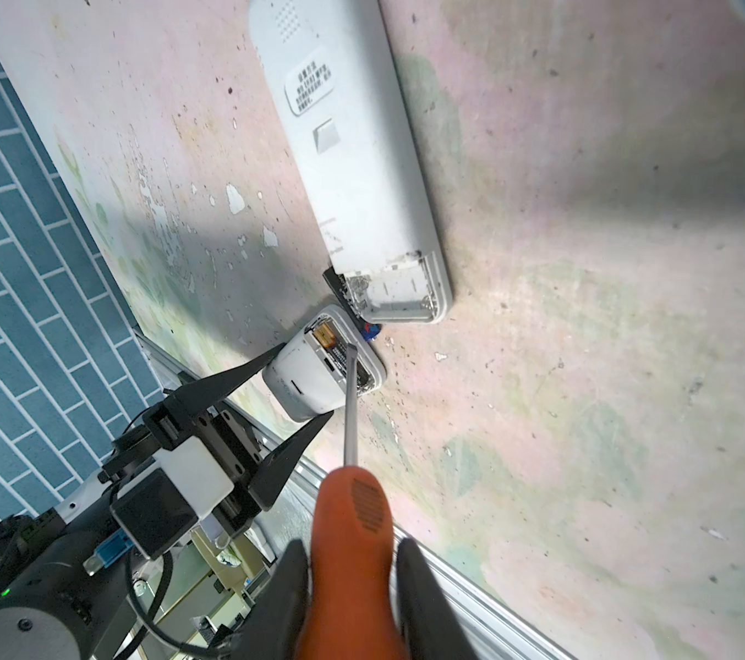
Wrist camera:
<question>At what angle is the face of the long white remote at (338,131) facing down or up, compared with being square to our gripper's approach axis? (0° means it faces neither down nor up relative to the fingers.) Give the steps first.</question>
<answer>Normal (right, down, forward): (-0.62, 0.47, -0.62)
Fingers: (-0.07, -0.42, 0.91)
Result: 15 degrees down</answer>
